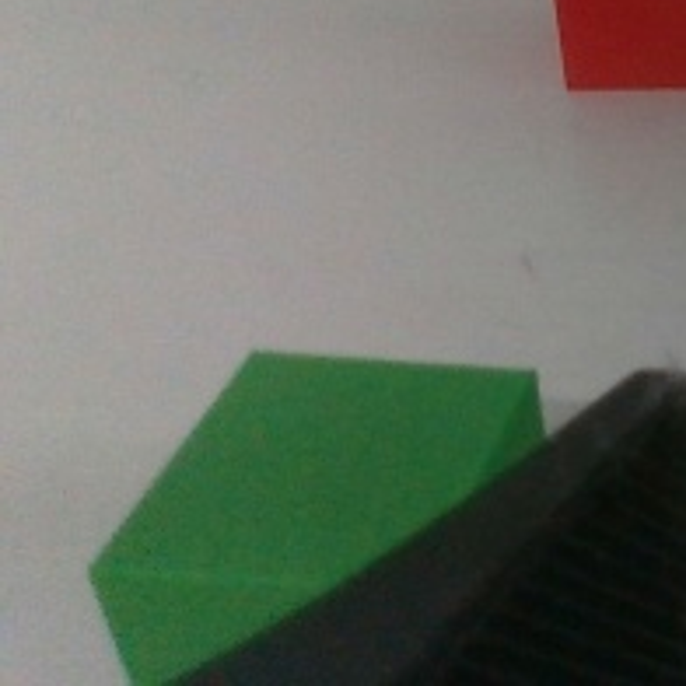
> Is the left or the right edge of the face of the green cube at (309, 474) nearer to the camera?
The right edge.
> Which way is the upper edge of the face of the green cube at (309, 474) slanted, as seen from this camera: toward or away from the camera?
Away from the camera.
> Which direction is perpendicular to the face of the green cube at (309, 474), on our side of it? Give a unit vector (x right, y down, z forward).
x=-0.21, y=-0.74, z=-0.64
